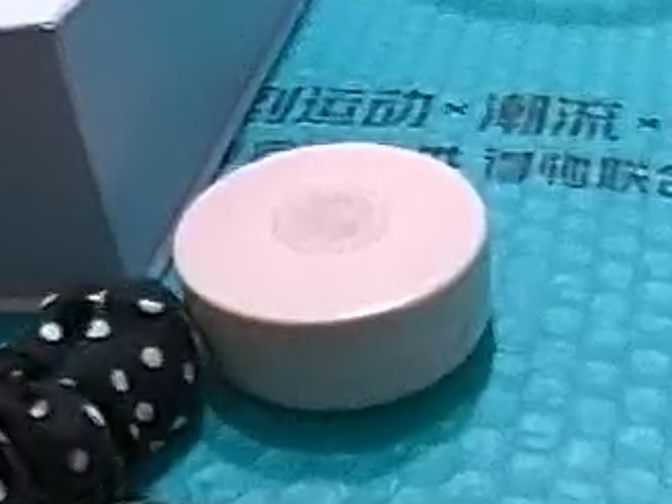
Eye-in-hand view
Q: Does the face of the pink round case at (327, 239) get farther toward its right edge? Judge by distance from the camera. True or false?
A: False.
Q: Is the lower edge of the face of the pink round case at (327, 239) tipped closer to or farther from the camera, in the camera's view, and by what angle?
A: 53 deg closer.
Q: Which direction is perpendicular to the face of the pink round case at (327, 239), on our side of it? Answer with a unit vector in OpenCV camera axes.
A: [-0.11, -0.78, -0.61]
